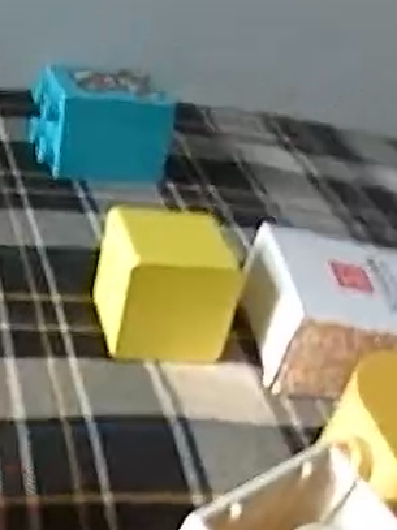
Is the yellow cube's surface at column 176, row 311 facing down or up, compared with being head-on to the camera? down
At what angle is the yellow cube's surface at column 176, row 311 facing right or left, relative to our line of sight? 18° right
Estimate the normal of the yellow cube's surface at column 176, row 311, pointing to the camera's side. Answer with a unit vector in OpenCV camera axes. (0.29, 0.49, -0.82)
